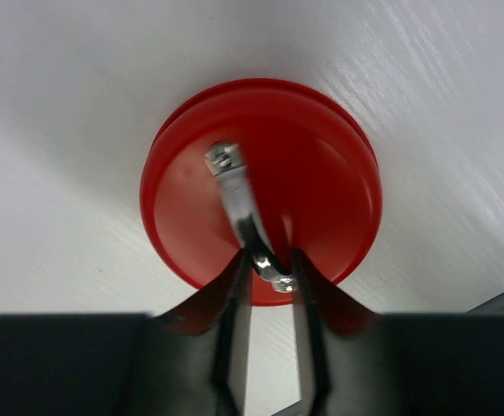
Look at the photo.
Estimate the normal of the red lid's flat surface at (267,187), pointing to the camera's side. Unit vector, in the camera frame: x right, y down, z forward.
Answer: x=-0.10, y=0.49, z=-0.87
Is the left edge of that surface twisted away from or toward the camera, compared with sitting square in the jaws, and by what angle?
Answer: 2 degrees away
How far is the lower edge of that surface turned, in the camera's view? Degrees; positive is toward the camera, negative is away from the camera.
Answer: -26
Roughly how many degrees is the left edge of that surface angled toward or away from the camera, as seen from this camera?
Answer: 4 degrees away
